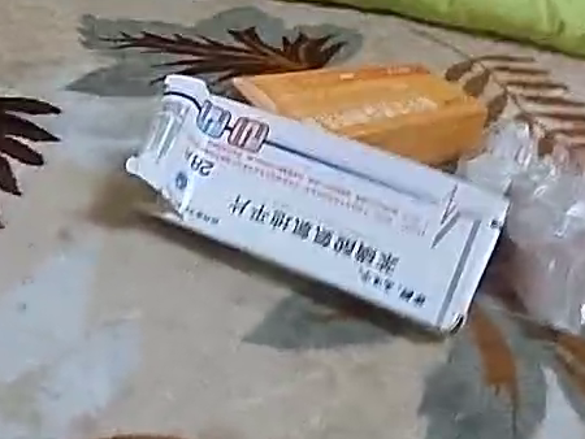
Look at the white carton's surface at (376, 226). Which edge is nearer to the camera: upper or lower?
lower

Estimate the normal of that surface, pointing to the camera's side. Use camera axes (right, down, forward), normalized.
(-0.01, -0.41, -0.91)

